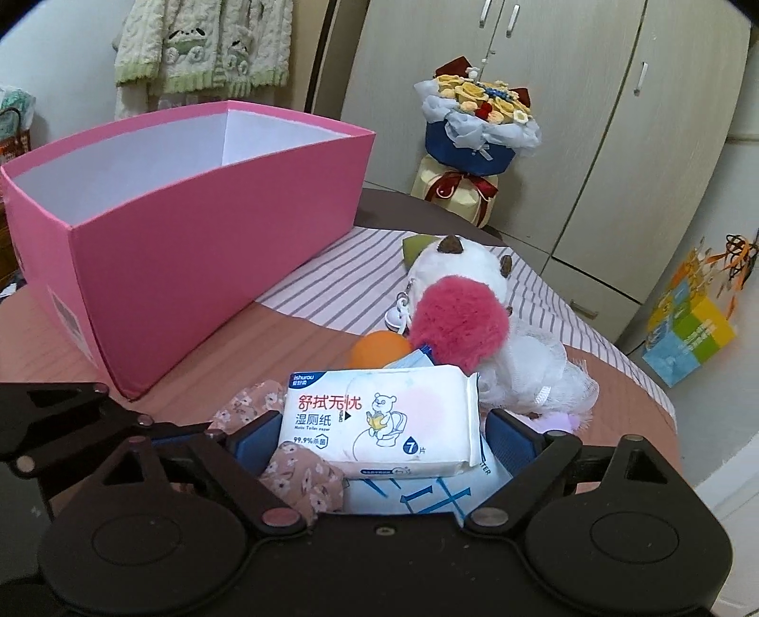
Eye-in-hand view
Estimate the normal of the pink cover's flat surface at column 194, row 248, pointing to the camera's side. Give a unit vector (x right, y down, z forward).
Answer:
(0.88, 0.43, -0.19)
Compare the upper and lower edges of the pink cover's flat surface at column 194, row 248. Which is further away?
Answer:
Lower.
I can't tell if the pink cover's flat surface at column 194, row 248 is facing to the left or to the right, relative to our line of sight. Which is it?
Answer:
Right.
